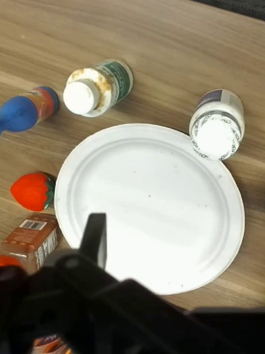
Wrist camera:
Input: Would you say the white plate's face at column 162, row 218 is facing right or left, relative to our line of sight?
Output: left
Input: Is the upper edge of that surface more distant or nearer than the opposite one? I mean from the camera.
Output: nearer
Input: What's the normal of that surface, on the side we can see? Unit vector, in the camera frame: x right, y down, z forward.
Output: x=-0.25, y=0.42, z=-0.87
